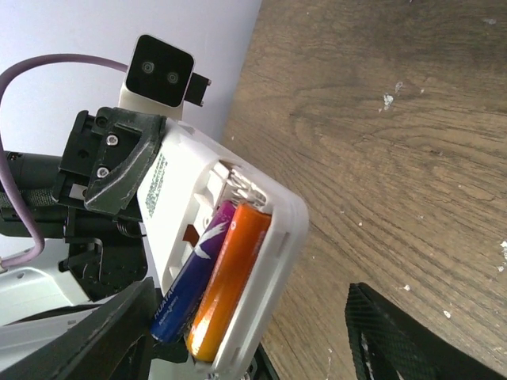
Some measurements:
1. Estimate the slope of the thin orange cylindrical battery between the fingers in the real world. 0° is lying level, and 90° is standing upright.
6 degrees
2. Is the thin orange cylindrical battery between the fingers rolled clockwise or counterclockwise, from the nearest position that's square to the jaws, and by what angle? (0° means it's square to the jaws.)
21 degrees clockwise
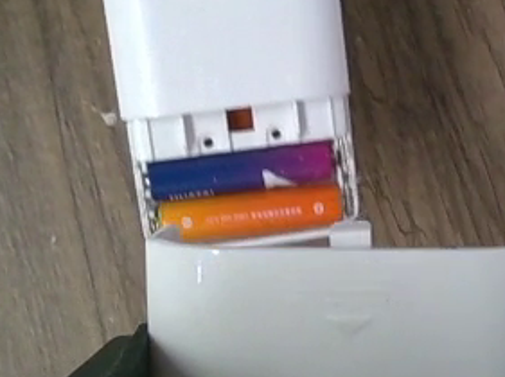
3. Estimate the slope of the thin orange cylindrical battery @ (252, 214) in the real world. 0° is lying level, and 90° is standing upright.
4 degrees
